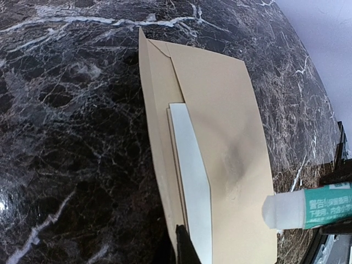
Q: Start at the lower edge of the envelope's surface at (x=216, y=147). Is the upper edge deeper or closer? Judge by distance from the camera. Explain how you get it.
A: Normal (right, down, forward): x=0.49, y=-0.25, z=-0.84
Result: deeper
